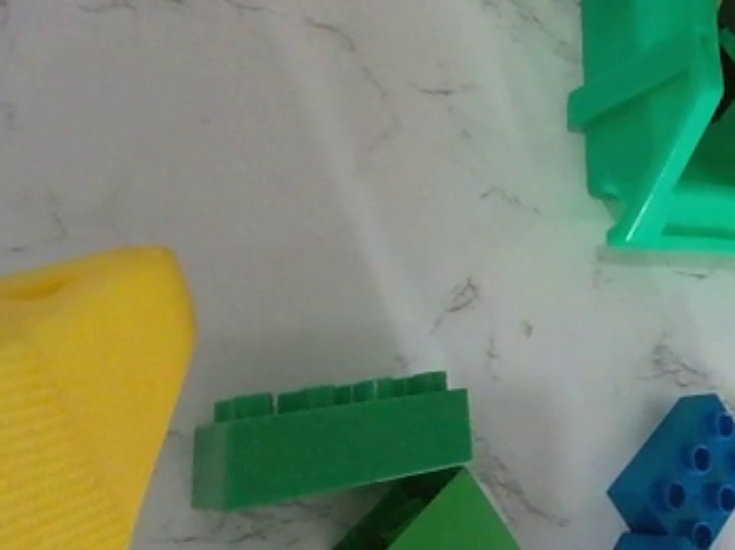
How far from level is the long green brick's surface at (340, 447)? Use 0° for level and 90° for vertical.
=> 0°
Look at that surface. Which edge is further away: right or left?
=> the right edge
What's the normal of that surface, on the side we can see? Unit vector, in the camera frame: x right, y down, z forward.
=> [0.37, -0.15, -0.91]
